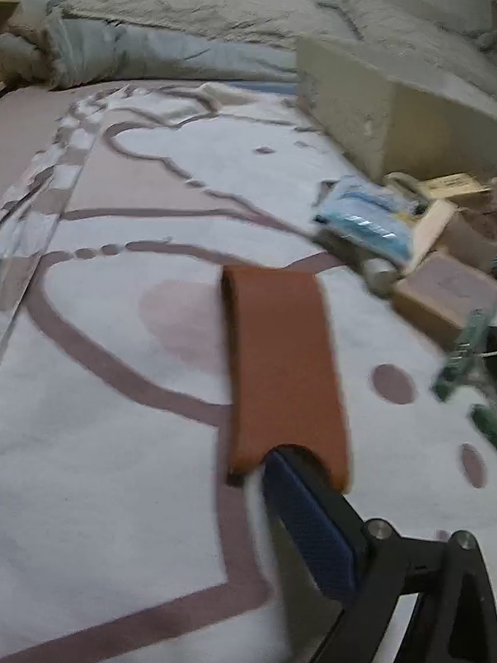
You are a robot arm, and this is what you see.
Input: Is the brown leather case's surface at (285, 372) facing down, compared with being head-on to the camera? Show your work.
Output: Normal (right, down, forward): [0.22, -0.60, -0.77]
Result: No
